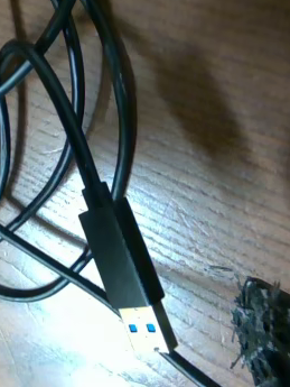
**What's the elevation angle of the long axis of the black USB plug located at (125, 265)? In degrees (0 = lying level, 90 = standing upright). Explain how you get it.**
Ends: upper (94, 186); lower (160, 354)
Axis, lower to upper (right, down, forward): x=-0.36, y=-0.93, z=-0.05
Up: x=-0.19, y=0.28, z=-0.94
Result: 8°

